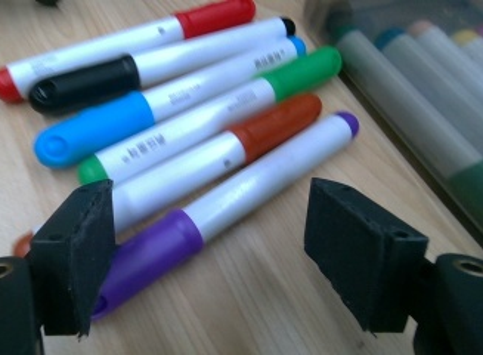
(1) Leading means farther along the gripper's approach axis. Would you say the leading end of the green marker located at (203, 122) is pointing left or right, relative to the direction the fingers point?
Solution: right
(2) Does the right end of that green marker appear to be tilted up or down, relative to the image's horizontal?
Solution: up
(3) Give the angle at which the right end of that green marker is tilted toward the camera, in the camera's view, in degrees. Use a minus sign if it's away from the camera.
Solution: -31
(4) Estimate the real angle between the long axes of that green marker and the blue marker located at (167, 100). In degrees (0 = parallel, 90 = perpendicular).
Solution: 0°
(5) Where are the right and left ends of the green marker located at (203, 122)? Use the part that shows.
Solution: (340, 56) and (80, 181)
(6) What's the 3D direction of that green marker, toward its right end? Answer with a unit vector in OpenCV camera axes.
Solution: [0.77, -0.45, 0.45]
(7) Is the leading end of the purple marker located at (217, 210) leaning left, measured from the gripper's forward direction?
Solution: no
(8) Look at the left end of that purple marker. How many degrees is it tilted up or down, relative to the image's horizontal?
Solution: 35° down
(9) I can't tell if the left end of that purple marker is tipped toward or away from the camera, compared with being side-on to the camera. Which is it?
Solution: toward
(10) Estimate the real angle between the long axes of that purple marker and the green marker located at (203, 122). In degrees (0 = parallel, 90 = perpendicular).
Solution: 4°
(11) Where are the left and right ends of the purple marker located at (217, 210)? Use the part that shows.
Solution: (84, 302) and (353, 115)
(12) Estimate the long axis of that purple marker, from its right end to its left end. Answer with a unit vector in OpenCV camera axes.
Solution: [-0.72, 0.49, -0.49]
